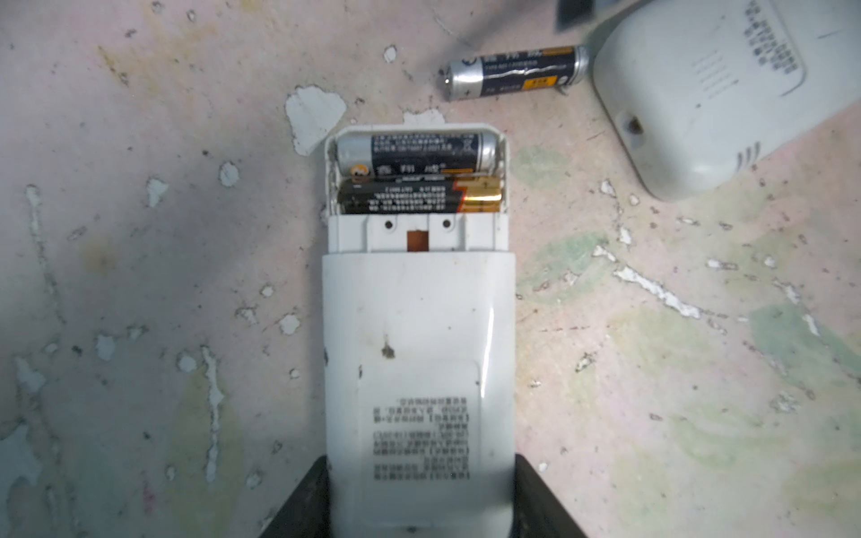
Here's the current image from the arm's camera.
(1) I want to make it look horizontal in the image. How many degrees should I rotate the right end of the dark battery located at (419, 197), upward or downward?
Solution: Turn it 2 degrees down
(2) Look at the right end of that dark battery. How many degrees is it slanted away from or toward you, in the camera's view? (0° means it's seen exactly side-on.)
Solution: 0 degrees
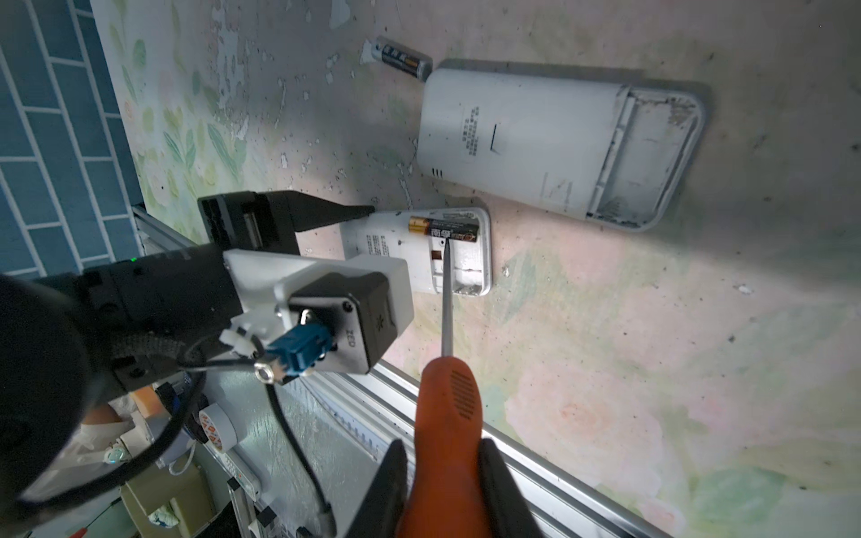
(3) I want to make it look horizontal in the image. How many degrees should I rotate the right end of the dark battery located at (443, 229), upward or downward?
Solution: Turn it 8 degrees up
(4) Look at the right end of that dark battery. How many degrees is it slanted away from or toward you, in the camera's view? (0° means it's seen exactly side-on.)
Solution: 24 degrees toward
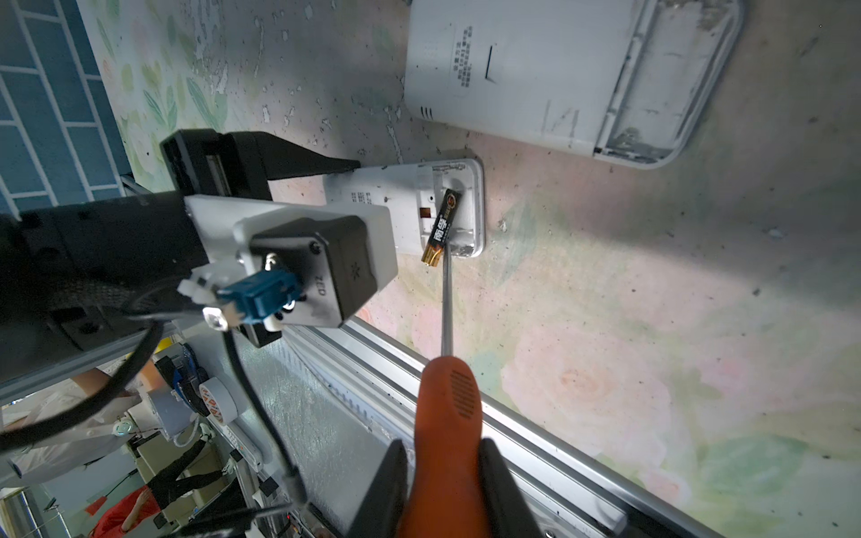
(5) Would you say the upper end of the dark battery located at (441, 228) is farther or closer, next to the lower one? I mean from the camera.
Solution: Closer
